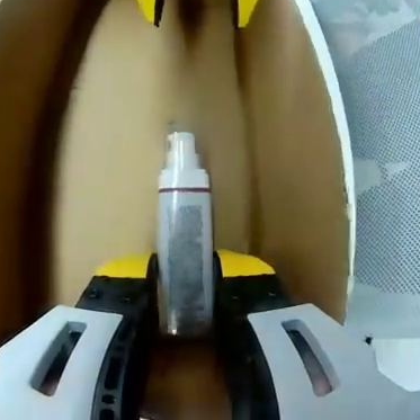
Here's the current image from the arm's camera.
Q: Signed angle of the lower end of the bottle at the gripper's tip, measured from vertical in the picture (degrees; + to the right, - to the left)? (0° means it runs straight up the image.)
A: 1
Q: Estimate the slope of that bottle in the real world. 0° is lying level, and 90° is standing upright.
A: 6 deg
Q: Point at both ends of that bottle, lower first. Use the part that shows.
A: (187, 336) and (183, 132)
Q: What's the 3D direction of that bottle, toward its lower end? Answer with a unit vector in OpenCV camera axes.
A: x=0.05, y=0.99, z=-0.16
